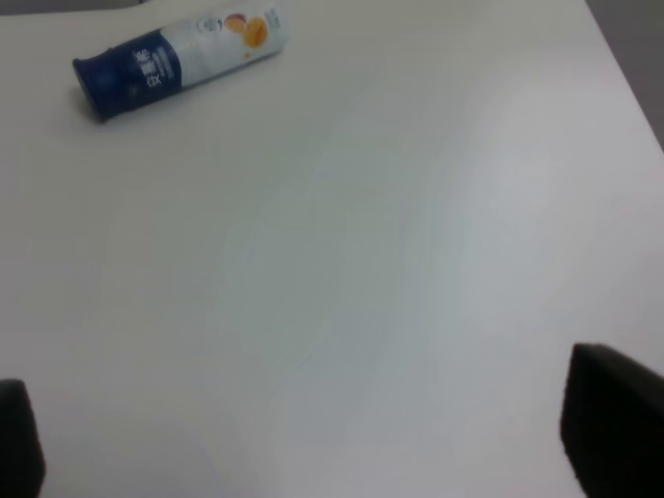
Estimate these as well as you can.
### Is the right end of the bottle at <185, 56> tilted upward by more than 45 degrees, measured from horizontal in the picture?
No

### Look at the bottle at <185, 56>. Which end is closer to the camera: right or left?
Left

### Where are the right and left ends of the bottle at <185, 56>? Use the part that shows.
<282, 20> and <85, 93>

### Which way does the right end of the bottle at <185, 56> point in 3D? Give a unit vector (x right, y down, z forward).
[0.85, -0.43, 0.30]

